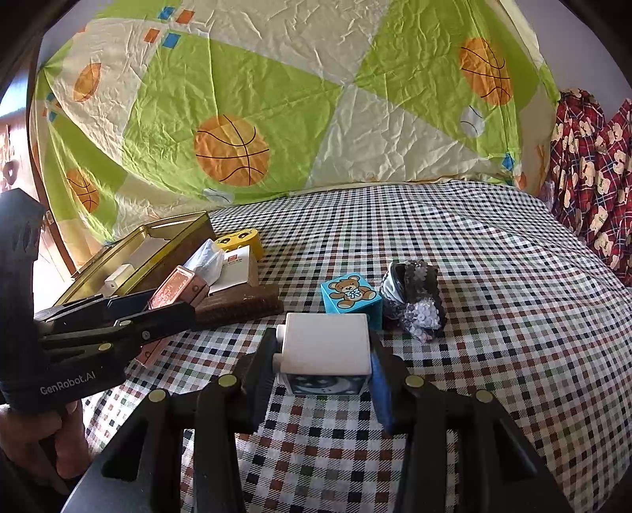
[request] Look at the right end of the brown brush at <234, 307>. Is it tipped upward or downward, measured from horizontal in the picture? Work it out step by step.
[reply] Ends: right <280, 295>; left <189, 319>
Result: Up.
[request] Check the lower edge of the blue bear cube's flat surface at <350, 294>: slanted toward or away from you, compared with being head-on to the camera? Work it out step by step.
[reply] Normal (right, down, forward): [-0.17, -0.85, -0.49]
Result: Toward.
